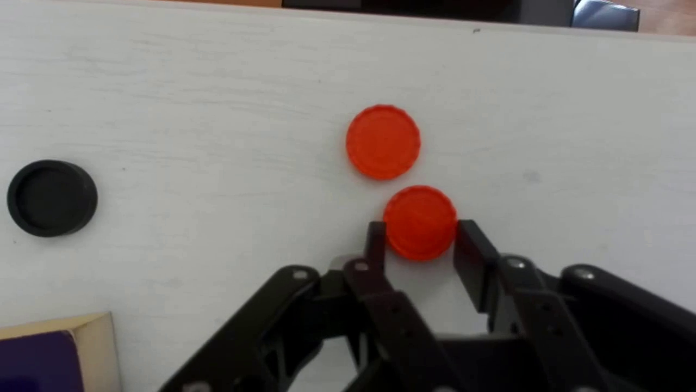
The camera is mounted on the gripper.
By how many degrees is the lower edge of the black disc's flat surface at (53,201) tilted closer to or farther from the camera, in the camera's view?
0°

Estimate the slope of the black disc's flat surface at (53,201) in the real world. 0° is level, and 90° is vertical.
1°

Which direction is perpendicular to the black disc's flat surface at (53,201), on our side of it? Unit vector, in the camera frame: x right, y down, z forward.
x=0.04, y=-0.02, z=-1.00

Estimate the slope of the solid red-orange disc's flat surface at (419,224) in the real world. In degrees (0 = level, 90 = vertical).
2°

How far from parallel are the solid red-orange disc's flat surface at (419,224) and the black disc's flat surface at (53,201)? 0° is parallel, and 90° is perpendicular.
3°

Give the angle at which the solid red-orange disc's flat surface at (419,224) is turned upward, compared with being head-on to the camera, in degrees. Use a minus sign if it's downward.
0

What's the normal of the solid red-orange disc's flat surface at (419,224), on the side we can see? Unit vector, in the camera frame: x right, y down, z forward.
x=0.02, y=-0.06, z=-1.00

